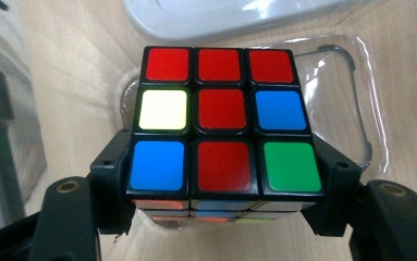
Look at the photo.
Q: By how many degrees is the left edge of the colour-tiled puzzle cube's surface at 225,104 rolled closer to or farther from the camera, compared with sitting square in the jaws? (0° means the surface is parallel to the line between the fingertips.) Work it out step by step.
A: Normal (right, down, forward): [0.05, -0.45, -0.89]
Line between the fingertips: [1.00, 0.01, 0.09]
Result: 1 deg farther from the camera
